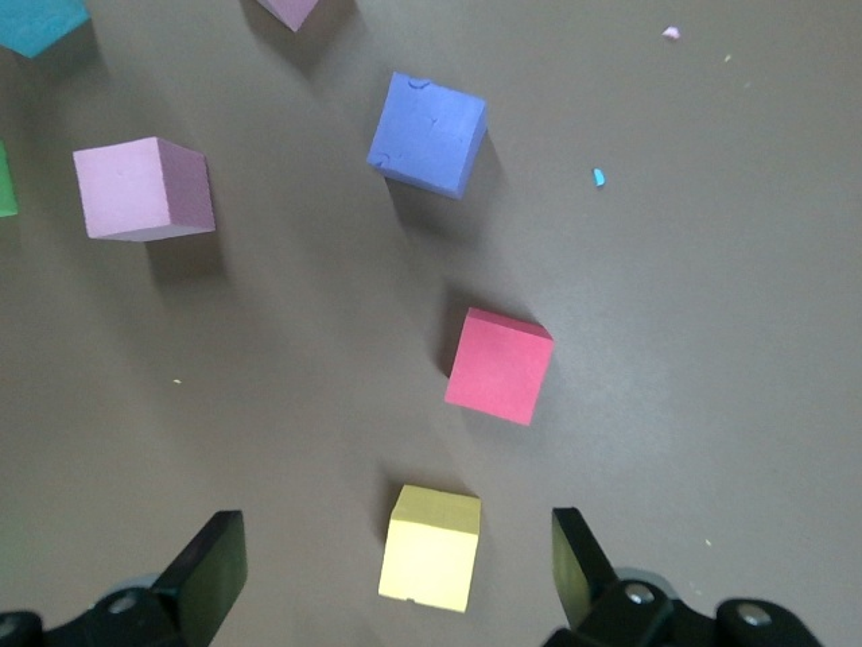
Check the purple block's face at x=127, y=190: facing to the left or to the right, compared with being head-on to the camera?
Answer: left
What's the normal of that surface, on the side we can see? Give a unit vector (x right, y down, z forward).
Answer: (-0.09, 0.09, -0.99)
